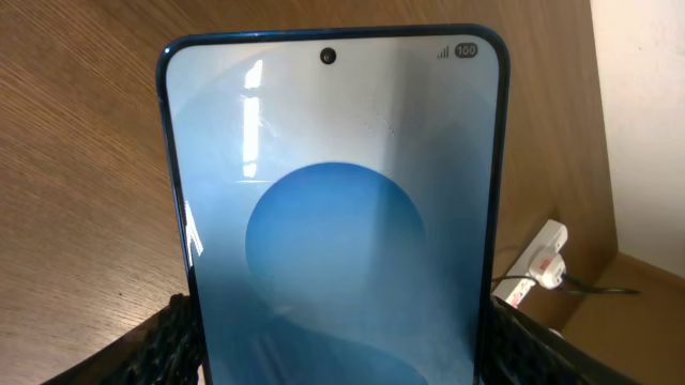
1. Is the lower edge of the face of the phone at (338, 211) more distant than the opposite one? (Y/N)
Y
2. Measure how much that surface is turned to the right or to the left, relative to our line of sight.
To the left by 2°.
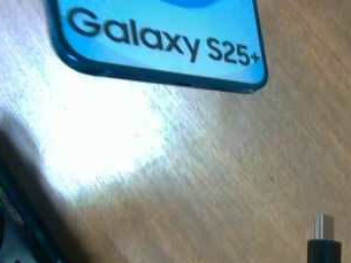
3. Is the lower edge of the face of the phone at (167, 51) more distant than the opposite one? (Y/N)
N
